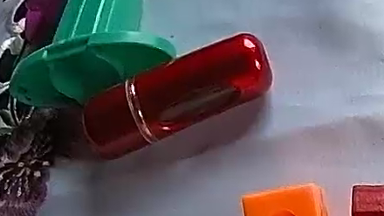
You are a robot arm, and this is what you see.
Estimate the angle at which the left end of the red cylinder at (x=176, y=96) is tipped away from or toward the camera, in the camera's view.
10° away.
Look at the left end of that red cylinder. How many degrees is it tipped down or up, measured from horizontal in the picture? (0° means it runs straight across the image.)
24° down.
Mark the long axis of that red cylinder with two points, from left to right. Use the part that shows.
(x=86, y=138) and (x=267, y=58)
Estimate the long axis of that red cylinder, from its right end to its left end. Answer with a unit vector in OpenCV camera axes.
[-0.91, 0.38, 0.14]
